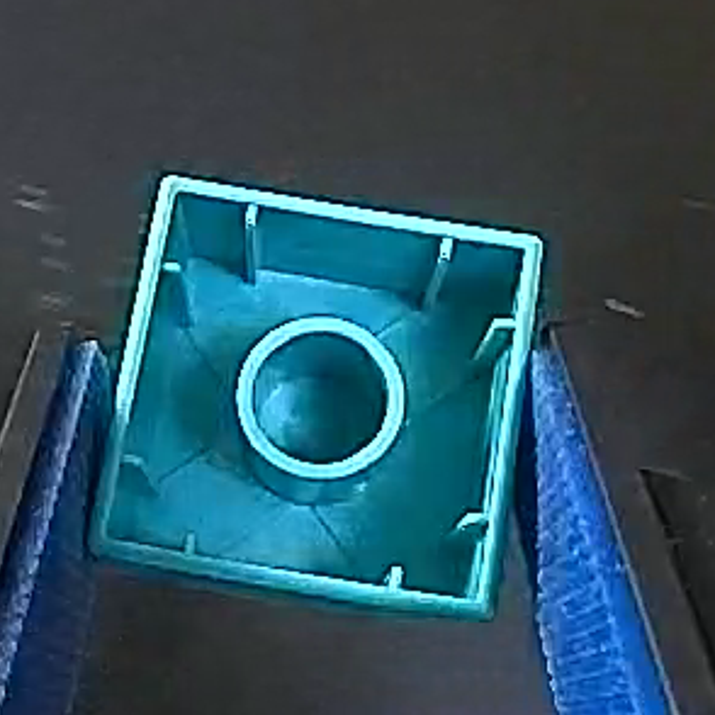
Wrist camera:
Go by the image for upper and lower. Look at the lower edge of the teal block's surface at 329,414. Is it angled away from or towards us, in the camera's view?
towards

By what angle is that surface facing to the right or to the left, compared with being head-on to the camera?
4° right

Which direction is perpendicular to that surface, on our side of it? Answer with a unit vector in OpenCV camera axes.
[0.09, -0.21, -0.97]

